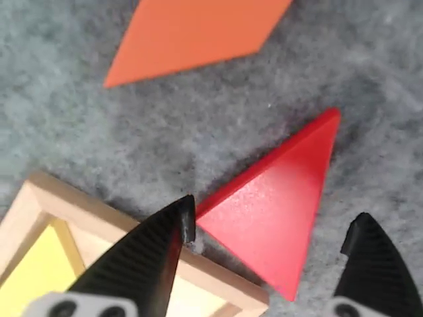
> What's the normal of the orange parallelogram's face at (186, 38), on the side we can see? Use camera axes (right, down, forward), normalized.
[-0.01, 0.54, -0.84]
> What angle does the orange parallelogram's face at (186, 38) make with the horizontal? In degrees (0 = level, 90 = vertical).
1°
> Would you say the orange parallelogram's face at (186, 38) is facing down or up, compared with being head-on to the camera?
Down
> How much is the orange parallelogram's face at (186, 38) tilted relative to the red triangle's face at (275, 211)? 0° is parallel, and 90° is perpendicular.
4°
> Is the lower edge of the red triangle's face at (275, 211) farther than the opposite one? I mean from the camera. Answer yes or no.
Yes
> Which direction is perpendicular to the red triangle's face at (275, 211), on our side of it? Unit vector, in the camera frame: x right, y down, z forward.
[-0.03, 0.49, -0.87]
